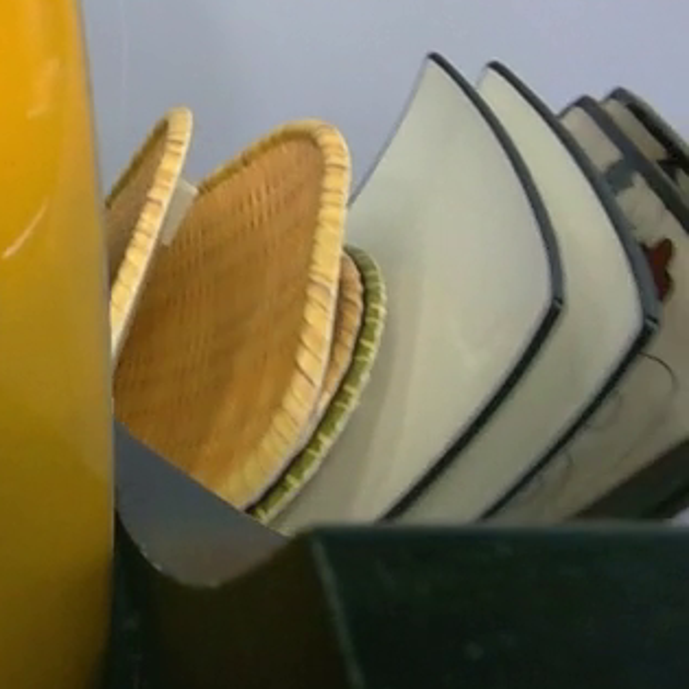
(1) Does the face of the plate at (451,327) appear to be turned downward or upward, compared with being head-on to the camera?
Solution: upward
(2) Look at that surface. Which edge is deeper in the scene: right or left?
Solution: the left edge
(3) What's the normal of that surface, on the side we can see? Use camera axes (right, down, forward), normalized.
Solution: x=-0.89, y=-0.34, z=-0.30
